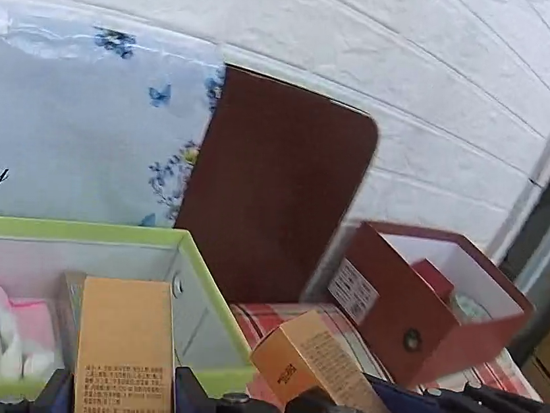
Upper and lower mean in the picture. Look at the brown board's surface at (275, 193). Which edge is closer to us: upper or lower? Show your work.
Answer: Normal (right, down, forward): x=0.51, y=0.52, z=-0.69
Result: Upper
